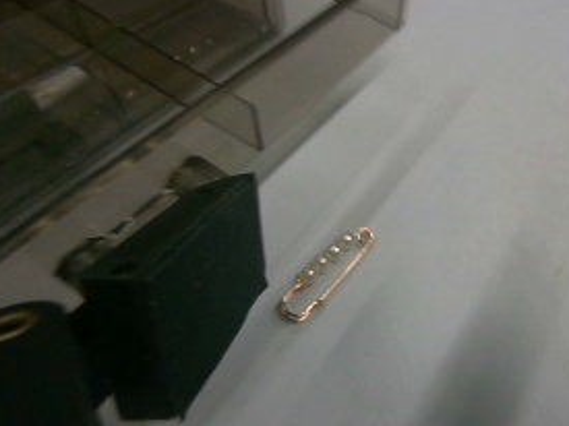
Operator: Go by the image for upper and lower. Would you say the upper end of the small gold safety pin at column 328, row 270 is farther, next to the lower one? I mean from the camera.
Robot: Yes
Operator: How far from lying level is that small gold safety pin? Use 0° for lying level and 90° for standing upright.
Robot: 1 degree
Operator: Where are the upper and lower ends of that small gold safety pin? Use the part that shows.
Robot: column 368, row 228 and column 284, row 315
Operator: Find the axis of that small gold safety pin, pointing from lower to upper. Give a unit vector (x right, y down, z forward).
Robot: x=0.70, y=-0.64, z=0.32
